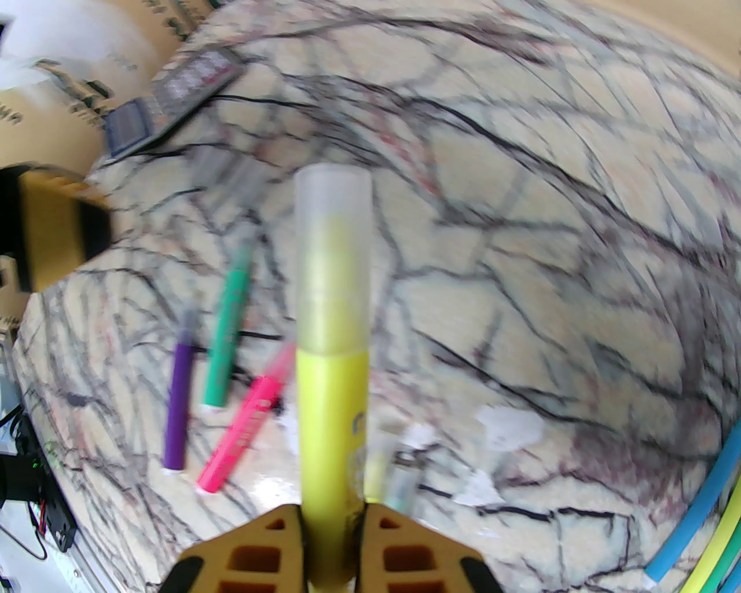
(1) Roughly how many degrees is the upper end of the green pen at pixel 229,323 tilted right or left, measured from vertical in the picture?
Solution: 12 degrees right
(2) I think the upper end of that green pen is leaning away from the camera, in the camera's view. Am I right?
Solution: yes
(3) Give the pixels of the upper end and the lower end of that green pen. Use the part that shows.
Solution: 248,237 and 213,410
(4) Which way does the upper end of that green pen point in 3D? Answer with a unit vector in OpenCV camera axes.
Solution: (0.12, -0.95, 0.30)
